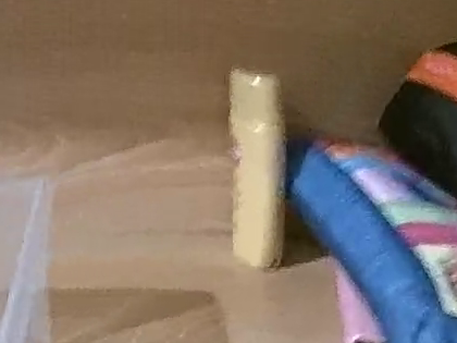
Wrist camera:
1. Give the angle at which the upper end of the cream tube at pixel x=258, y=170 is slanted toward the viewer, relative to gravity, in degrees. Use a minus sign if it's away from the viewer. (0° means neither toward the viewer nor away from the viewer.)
3
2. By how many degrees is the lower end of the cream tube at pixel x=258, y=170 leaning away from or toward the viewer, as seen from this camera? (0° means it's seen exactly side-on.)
18 degrees away
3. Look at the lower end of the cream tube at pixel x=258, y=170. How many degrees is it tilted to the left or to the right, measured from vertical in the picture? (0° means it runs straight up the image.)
1 degree right
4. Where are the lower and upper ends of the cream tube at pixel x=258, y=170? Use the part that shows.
x=256, y=270 and x=254, y=70
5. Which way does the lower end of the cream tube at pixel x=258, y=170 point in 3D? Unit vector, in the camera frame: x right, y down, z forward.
x=-0.03, y=0.95, z=0.31
